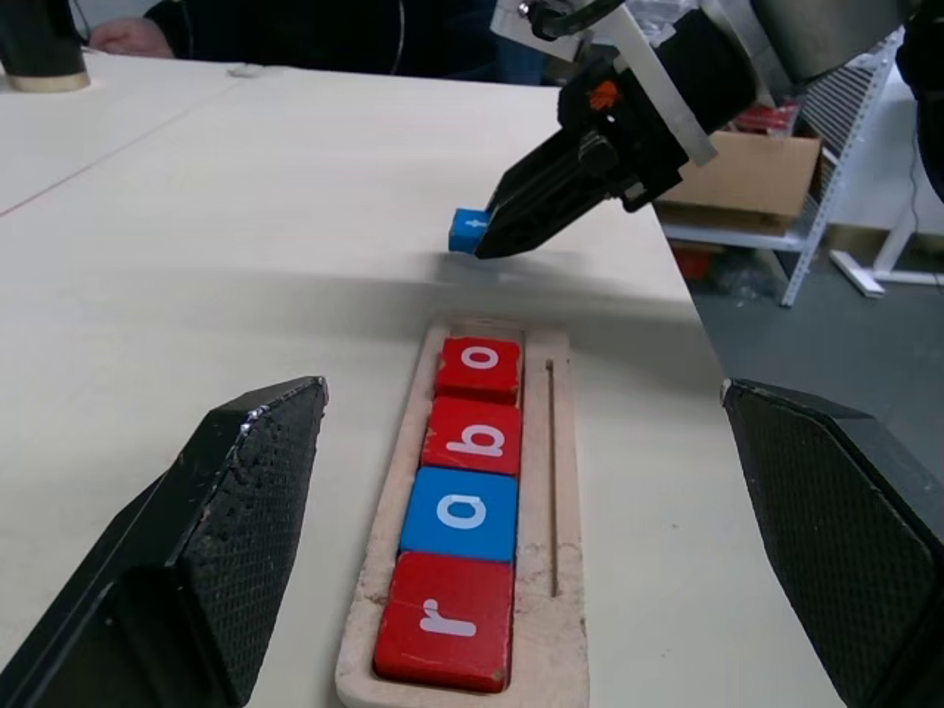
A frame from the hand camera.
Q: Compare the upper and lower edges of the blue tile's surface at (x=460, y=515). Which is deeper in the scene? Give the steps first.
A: Normal (right, down, forward): [0.07, -0.81, -0.58]
Result: The upper edge
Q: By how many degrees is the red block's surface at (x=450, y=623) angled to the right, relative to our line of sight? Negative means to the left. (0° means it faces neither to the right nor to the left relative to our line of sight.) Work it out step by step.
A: Normal (right, down, forward): [0.08, -0.80, -0.60]
Result: 3
